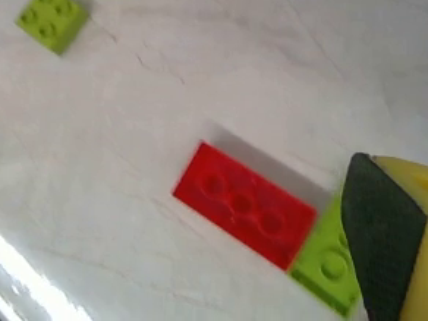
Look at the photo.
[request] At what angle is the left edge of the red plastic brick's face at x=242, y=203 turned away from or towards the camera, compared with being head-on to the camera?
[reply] 6 degrees away
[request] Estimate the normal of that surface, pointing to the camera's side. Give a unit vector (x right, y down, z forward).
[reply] x=-0.15, y=-0.06, z=-0.99
